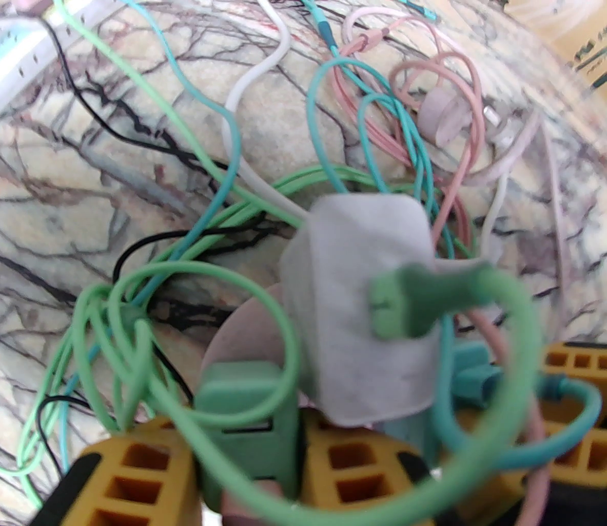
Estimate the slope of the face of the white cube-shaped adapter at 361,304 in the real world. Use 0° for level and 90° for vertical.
2 deg
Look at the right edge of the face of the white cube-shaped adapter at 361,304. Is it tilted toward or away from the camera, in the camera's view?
away
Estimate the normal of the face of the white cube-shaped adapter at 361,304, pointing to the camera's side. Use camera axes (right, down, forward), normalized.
[0.20, -0.19, -0.96]
